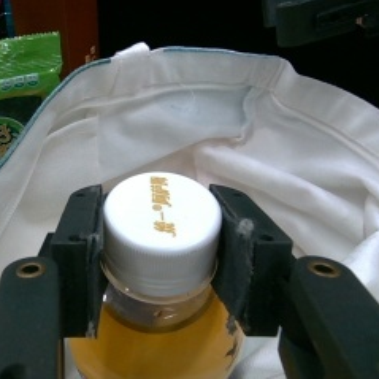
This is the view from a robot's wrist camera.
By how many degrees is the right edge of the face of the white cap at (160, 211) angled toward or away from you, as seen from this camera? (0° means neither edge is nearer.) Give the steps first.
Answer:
Normal (right, down, forward): (0.12, -0.78, -0.61)
Result: 6 deg away from me.
